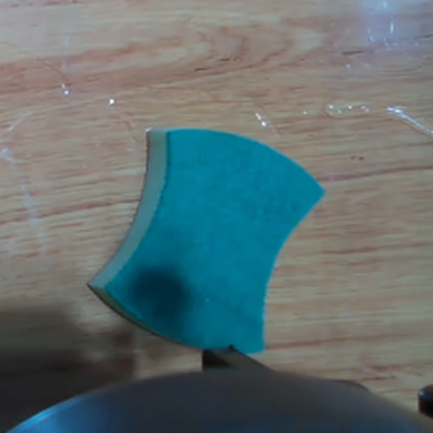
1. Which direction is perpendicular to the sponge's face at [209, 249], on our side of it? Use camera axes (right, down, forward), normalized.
[0.25, 0.11, -0.96]
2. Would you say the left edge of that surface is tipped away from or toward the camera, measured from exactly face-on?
Toward
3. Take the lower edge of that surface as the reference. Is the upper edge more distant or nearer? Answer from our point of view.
Nearer
